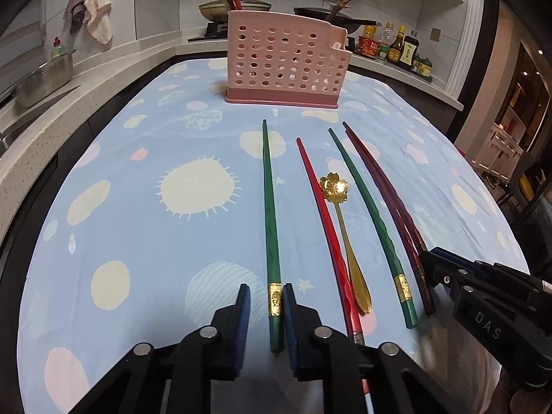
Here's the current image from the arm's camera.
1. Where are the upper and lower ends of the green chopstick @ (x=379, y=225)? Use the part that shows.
(x=329, y=128) and (x=413, y=327)
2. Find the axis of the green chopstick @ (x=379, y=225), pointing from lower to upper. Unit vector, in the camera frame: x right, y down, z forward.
x=-0.10, y=-0.74, z=0.66
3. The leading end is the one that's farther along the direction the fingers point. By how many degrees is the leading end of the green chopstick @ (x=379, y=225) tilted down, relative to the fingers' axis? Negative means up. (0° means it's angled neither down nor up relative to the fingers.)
-39
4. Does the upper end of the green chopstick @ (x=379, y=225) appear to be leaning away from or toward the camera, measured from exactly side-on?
Away.
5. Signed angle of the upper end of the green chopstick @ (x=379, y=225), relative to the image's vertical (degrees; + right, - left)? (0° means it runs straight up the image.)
-23
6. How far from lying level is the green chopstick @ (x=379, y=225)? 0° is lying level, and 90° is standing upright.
1 degree.
